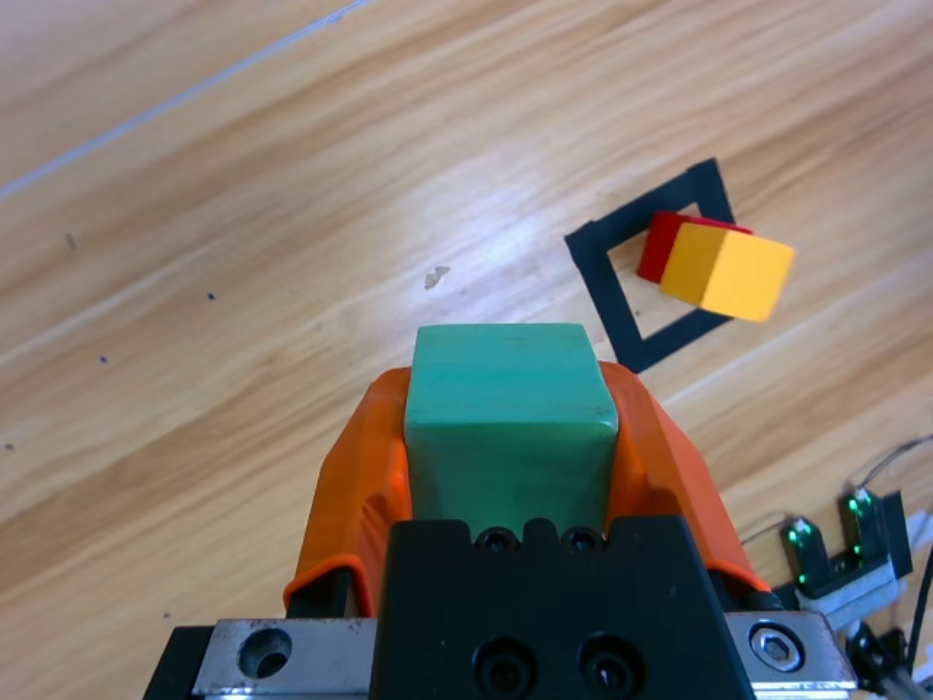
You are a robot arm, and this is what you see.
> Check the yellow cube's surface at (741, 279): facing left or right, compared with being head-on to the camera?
right
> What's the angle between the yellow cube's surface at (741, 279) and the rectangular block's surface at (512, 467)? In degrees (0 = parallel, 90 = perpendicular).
11°
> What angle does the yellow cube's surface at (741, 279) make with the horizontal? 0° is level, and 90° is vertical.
9°
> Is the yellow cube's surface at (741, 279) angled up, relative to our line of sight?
no
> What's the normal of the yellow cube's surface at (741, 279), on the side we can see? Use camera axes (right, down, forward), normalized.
(0.17, 0.43, -0.89)
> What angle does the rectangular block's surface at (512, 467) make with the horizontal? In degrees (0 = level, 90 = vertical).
16°
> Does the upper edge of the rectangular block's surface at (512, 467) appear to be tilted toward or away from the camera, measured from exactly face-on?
toward
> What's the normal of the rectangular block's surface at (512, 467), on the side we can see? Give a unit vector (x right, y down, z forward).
(-0.01, 0.45, -0.89)
